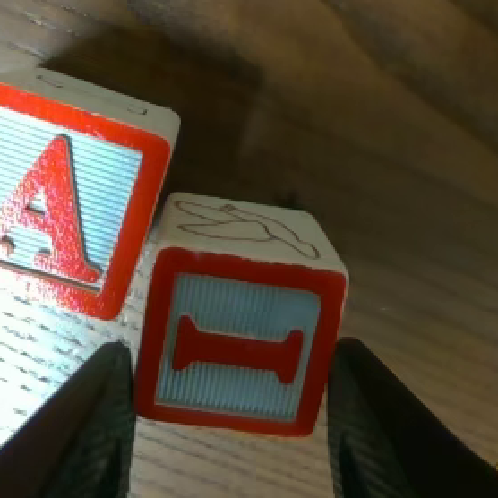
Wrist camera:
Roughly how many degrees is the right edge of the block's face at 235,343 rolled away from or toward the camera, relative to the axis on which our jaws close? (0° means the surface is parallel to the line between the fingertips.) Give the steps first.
Normal (right, down, forward): [0.10, 0.27, -0.96]
Line between the fingertips: [1.00, 0.00, 0.04]
Result: 4° away from the camera

